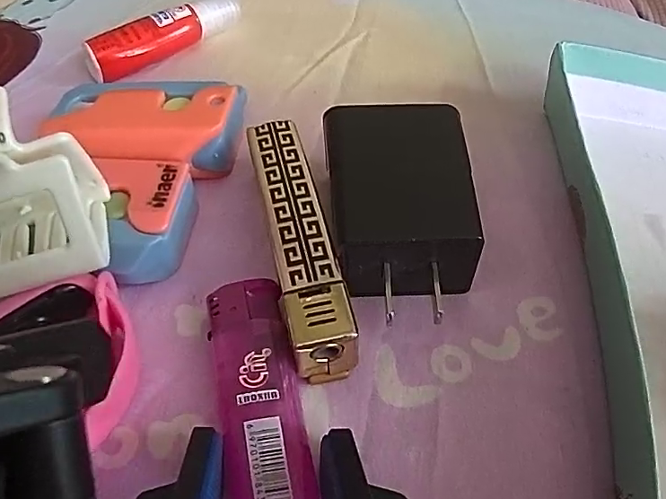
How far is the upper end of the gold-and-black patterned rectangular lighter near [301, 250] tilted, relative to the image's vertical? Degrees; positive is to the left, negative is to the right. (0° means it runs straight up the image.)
14

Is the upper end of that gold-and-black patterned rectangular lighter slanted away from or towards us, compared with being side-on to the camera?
Away.

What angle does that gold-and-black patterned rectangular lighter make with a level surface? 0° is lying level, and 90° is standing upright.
3 degrees.

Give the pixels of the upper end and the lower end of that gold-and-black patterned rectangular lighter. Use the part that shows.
[269, 121] and [332, 380]

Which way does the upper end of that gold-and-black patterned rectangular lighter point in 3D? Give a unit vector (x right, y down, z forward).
(-0.22, -0.78, 0.58)

